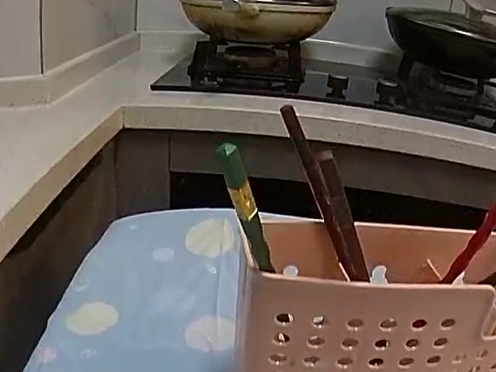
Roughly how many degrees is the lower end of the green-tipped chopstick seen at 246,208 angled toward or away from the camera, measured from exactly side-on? away from the camera by 44°
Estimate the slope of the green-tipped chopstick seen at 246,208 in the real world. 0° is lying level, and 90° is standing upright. 65°
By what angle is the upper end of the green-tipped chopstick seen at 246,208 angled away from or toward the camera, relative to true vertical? toward the camera by 20°
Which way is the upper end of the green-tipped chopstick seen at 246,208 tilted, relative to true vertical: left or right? left
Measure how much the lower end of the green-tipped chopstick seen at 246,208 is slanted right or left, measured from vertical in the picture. right by 18°
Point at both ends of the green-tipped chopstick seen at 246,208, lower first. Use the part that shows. 267,274 and 225,143
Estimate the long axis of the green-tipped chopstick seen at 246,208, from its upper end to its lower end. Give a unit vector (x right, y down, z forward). (0.22, 0.72, 0.65)
